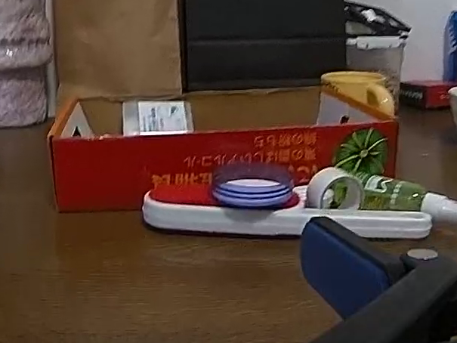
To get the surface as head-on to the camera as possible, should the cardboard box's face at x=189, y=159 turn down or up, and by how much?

turn it up by 17 degrees

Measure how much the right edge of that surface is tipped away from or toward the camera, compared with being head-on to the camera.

away from the camera by 7 degrees

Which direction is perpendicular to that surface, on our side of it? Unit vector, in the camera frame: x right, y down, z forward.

x=0.19, y=0.31, z=-0.93

